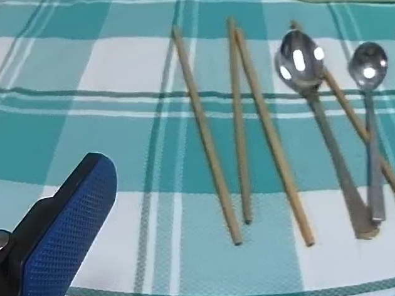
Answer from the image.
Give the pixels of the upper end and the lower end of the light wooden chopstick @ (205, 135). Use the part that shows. (175, 25) and (240, 243)
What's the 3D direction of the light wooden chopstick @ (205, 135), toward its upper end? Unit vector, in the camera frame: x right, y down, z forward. x=-0.20, y=-0.77, z=0.61
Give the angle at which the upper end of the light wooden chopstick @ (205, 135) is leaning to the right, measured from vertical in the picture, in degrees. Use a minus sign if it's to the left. -17
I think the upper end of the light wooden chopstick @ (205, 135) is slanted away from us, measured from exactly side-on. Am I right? Yep
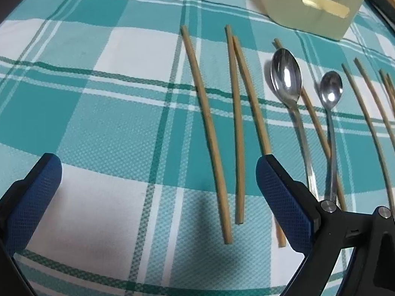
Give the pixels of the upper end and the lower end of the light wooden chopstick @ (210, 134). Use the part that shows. (184, 25) and (229, 243)
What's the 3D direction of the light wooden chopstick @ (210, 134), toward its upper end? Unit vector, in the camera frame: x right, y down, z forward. x=-0.16, y=-0.91, z=0.39
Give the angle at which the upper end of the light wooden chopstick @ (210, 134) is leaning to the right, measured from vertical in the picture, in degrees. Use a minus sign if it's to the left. -12
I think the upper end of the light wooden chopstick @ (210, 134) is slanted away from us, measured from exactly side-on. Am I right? Yep
